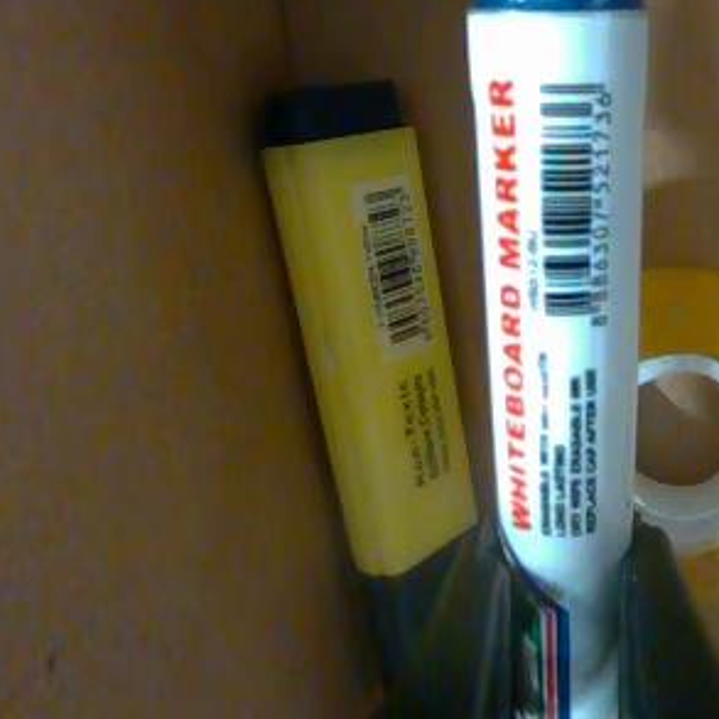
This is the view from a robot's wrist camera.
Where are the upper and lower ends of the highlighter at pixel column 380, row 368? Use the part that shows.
column 335, row 84 and column 428, row 667
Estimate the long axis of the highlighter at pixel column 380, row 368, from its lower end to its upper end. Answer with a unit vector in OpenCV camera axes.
(-0.16, -0.95, -0.26)
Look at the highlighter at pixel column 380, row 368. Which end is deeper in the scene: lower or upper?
Lower
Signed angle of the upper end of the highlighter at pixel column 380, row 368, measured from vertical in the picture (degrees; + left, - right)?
9
